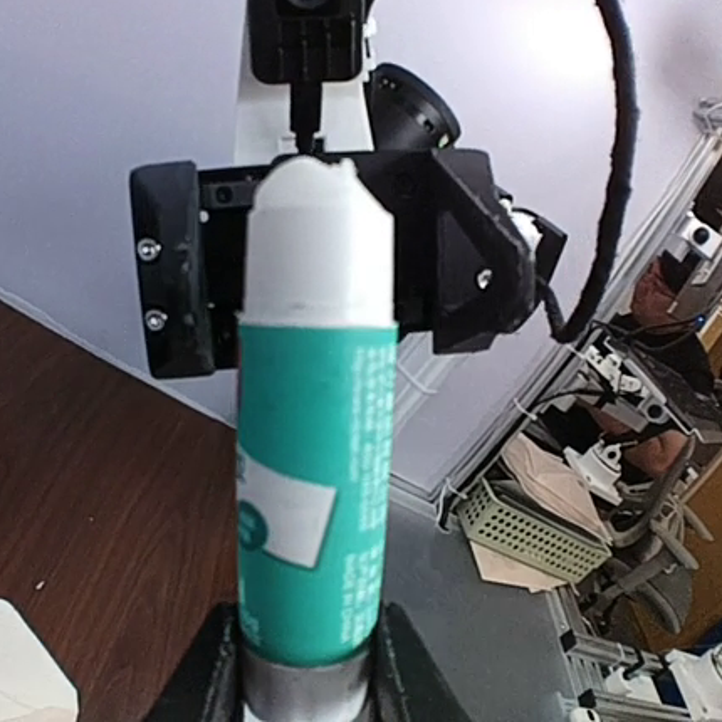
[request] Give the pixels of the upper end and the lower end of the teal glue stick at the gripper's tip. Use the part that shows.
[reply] (329, 157) and (302, 668)
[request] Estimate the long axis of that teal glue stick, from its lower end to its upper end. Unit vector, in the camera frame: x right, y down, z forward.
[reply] (0.06, -0.99, -0.12)
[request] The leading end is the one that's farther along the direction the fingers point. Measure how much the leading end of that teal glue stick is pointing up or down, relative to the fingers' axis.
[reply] 70 degrees up
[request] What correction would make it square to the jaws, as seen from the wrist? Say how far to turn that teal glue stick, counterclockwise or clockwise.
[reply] turn it 3 degrees counterclockwise
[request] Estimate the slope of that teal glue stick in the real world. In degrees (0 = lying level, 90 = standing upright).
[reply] 57 degrees
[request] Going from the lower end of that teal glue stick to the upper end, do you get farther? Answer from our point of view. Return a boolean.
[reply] false
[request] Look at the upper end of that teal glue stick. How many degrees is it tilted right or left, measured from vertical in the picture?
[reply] 3 degrees right
